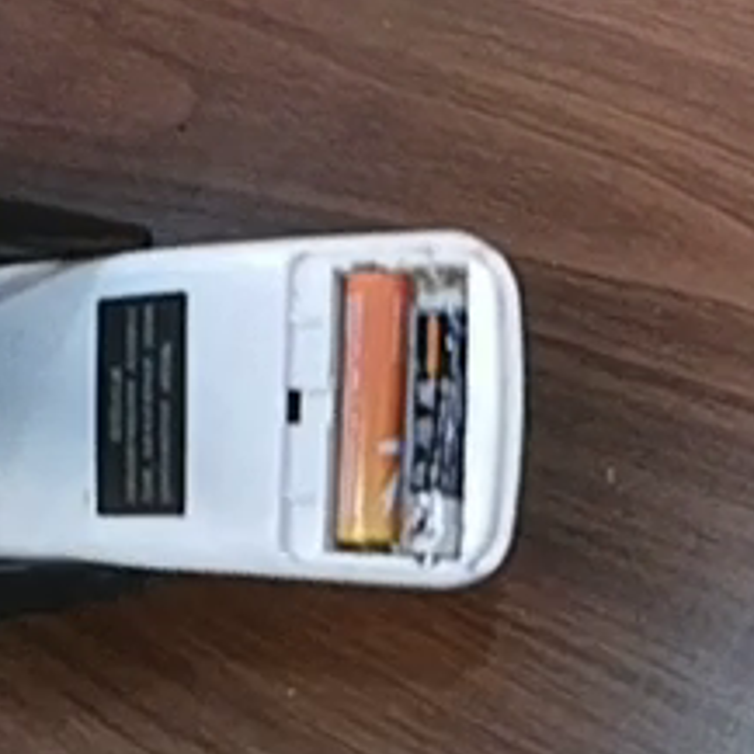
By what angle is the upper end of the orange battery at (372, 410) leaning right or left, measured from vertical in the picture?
right by 2 degrees
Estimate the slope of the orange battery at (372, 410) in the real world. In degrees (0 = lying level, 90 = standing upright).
19 degrees
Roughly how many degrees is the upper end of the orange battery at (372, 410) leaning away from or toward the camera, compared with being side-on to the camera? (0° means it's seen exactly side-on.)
away from the camera by 5 degrees
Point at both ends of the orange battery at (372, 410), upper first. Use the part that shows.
(378, 272) and (366, 548)
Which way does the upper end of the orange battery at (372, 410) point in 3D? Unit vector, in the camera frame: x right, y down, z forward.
[0.05, -0.99, 0.11]
